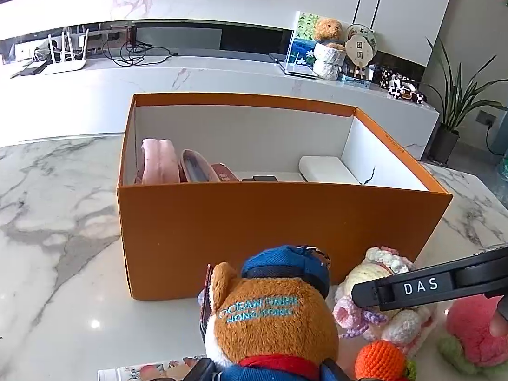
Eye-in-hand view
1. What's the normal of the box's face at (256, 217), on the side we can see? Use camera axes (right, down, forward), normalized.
x=0.23, y=0.55, z=-0.81
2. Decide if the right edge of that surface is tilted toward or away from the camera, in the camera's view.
away
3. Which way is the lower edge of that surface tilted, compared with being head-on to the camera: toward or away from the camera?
away
